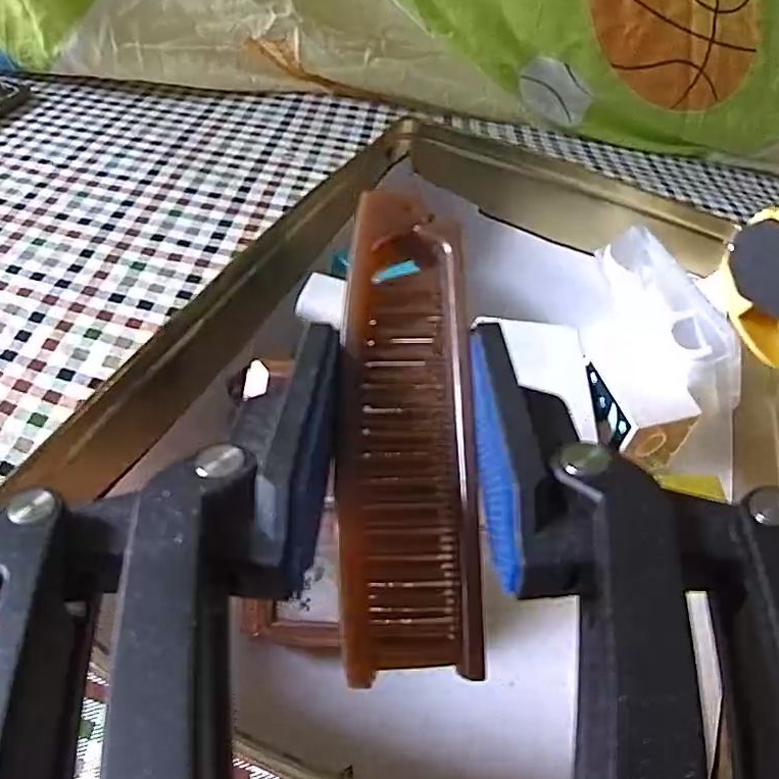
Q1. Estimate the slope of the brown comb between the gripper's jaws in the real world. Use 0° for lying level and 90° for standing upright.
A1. 26°

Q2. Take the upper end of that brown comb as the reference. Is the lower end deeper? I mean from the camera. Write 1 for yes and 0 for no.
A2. 0

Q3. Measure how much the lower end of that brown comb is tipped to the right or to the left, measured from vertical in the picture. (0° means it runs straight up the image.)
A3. 2° to the right

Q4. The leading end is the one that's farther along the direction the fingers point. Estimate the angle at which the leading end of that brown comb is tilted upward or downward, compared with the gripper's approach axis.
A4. 40° upward

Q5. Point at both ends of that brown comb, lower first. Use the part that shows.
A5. (414, 687) and (400, 187)

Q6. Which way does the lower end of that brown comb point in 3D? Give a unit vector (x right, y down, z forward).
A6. (0.02, 0.96, -0.27)

